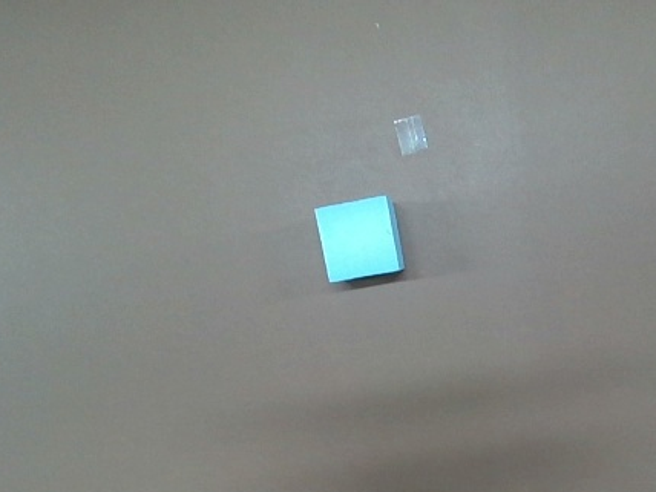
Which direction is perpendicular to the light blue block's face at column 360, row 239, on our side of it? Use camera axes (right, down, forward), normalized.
[-0.22, 0.05, -0.97]
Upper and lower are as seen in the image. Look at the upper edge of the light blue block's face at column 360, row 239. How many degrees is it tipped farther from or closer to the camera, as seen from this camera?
closer to the camera by 2 deg
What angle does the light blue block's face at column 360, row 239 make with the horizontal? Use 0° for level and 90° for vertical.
3 deg
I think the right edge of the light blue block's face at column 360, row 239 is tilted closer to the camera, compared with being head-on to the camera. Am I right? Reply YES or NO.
YES
